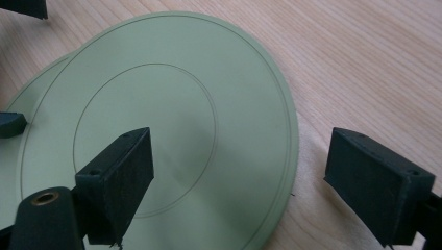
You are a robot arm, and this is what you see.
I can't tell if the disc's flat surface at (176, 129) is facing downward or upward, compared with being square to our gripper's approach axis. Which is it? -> Up
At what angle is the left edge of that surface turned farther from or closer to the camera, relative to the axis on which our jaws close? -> 10° farther
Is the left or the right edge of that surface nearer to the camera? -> Right
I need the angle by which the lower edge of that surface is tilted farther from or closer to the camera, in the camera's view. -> 16° closer
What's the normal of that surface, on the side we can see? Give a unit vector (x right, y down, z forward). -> (-0.16, -0.27, -0.95)
